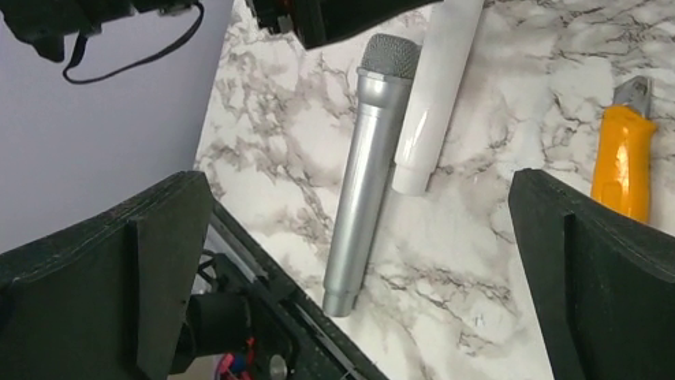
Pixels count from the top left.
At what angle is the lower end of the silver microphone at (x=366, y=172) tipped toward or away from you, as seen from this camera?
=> Away by 18°
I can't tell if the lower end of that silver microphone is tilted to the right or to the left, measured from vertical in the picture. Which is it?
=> Left
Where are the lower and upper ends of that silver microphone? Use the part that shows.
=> (x=336, y=316) and (x=394, y=36)
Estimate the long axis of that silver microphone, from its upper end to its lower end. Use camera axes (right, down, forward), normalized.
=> (-0.18, 0.93, 0.33)
